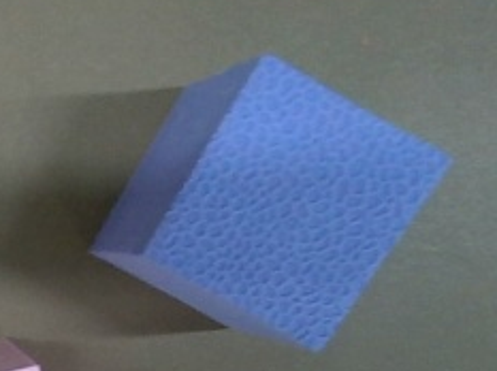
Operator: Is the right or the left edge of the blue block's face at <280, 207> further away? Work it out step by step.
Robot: Normal (right, down, forward): (0.38, -0.03, -0.92)
Result: the right edge
